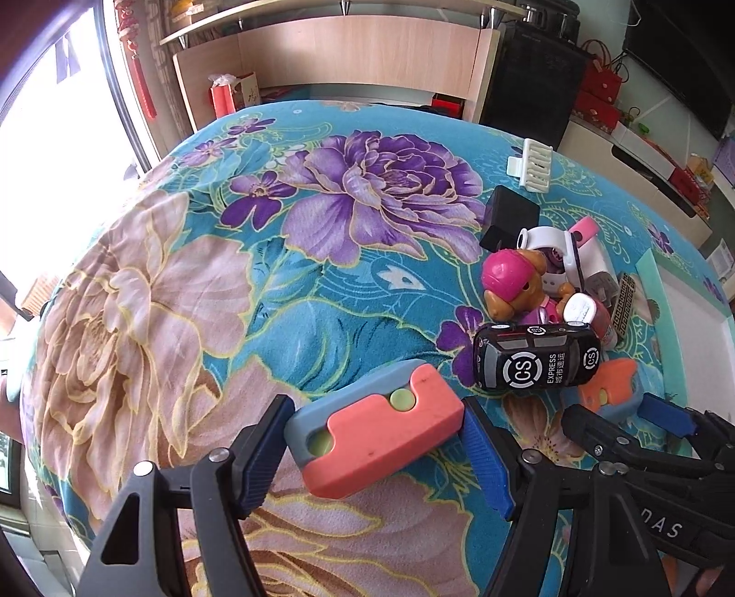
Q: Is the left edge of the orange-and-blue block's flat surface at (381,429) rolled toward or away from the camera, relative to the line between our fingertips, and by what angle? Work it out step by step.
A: Normal (right, down, forward): [-0.03, -0.65, -0.75]
Line between the fingertips: [1.00, 0.01, -0.01]
Result: 2 deg away
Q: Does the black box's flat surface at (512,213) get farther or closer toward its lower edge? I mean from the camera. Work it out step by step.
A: Normal (right, down, forward): [0.02, -0.41, -0.91]
Result: closer
